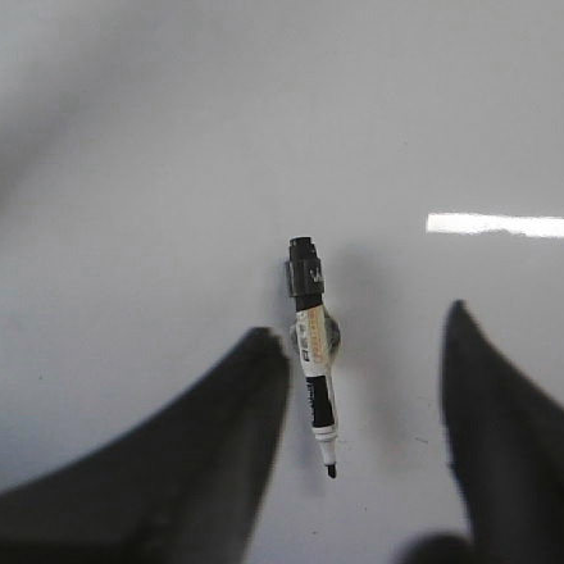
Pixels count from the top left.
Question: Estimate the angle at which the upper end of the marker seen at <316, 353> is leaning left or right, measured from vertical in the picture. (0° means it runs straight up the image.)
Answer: left by 8 deg

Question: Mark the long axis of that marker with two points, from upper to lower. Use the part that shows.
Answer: <300, 237> and <332, 477>

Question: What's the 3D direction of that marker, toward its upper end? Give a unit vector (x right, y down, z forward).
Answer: x=-0.14, y=-0.99, z=-0.01

